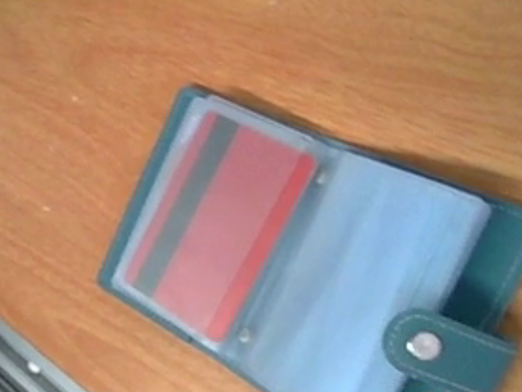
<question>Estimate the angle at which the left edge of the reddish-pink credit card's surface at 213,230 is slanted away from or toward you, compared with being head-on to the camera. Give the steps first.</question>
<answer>Normal (right, down, forward): x=-0.38, y=-0.14, z=-0.91
Result: 26 degrees away</answer>
